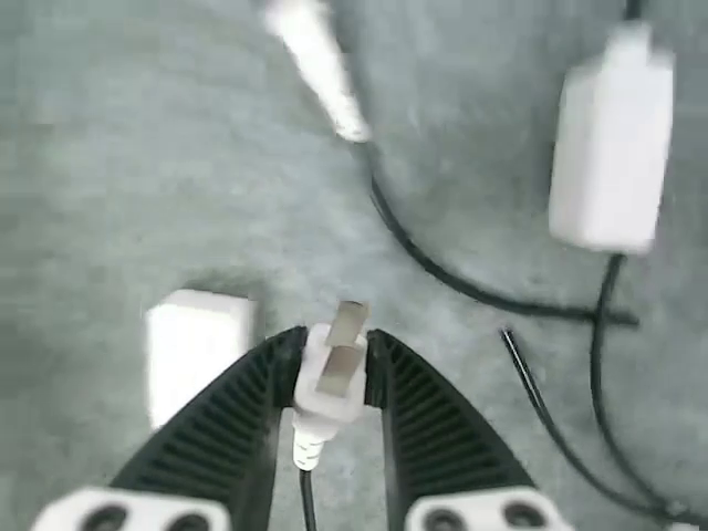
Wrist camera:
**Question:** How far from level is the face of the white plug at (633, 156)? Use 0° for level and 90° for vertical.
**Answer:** 5 degrees

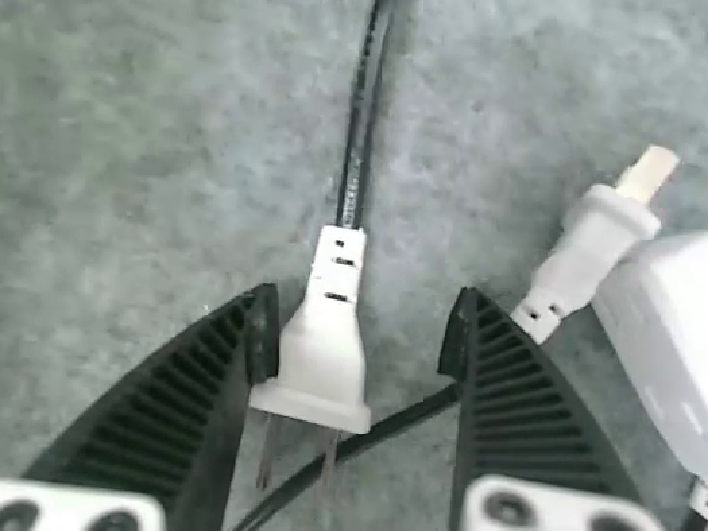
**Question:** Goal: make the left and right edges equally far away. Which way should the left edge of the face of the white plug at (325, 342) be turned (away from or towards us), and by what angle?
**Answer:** turn it away from us by 8 degrees

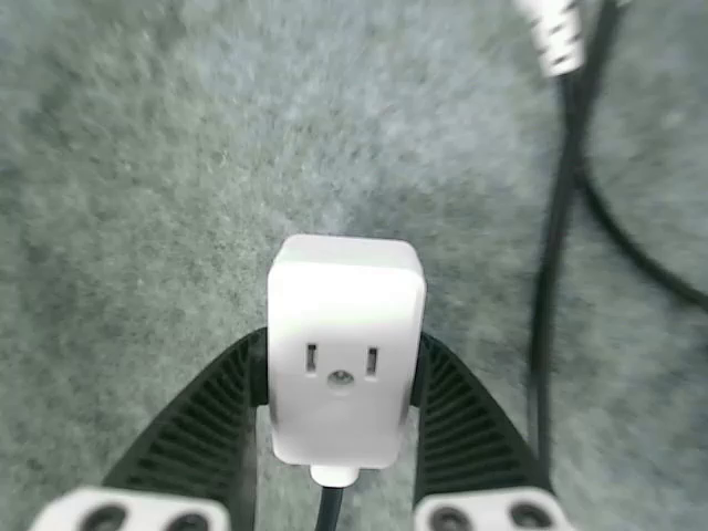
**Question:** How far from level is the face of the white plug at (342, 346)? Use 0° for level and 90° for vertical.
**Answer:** 14 degrees

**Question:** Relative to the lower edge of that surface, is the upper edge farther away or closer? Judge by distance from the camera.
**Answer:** closer

